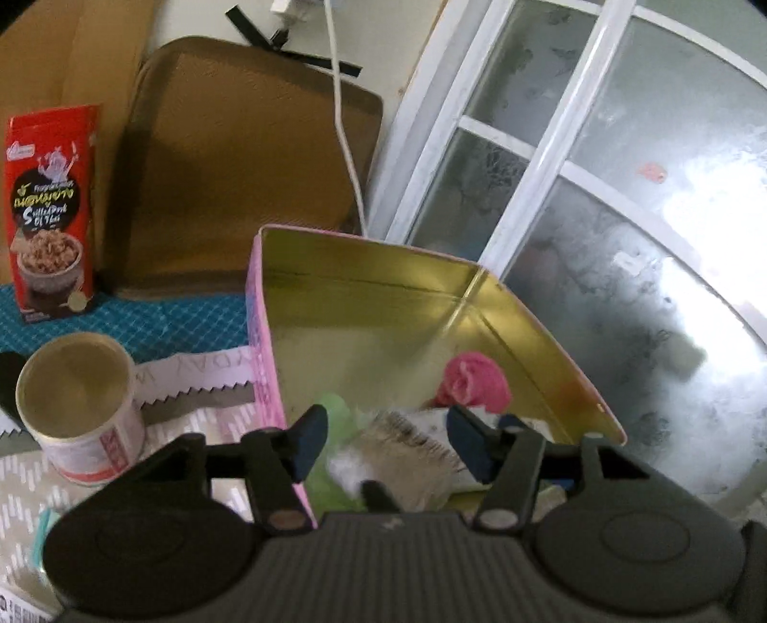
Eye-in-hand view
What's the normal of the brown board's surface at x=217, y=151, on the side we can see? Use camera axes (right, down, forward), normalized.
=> [0.59, 0.53, -0.61]
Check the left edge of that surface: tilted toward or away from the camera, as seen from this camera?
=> Toward
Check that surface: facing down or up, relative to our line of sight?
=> Down
